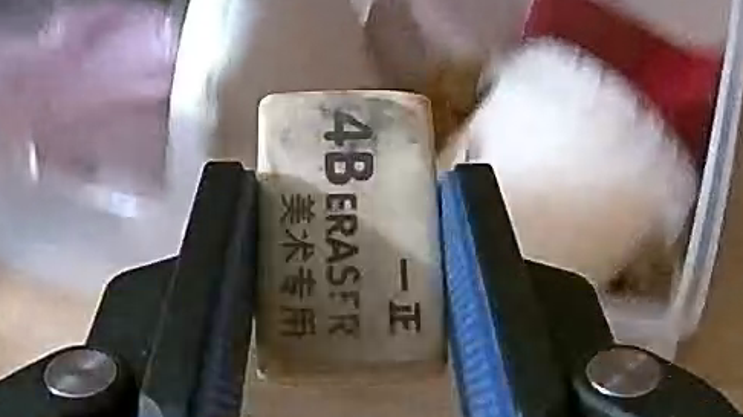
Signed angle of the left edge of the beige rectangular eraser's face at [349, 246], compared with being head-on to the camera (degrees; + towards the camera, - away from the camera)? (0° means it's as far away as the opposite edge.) 1
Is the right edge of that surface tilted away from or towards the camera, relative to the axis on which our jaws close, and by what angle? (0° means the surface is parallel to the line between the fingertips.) 1° away from the camera
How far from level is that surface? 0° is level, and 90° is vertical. 28°
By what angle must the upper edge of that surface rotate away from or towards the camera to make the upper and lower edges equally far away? Turn it 14° towards the camera
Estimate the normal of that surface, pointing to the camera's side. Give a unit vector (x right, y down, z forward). [0.04, -0.28, -0.96]
